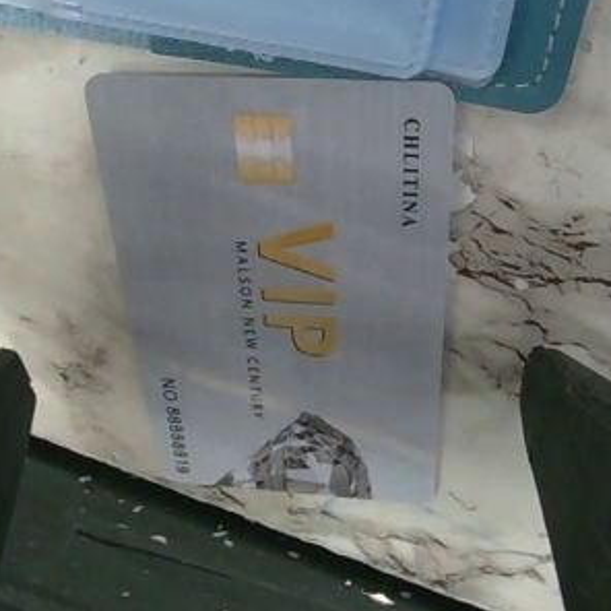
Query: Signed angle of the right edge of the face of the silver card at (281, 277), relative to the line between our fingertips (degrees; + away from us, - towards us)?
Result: -8
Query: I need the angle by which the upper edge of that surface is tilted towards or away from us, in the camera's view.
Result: Towards by 33 deg.
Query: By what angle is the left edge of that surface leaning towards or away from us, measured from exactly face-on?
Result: Away by 11 deg.
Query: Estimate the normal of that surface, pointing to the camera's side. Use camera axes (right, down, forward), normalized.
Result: (-0.14, 0.56, -0.82)
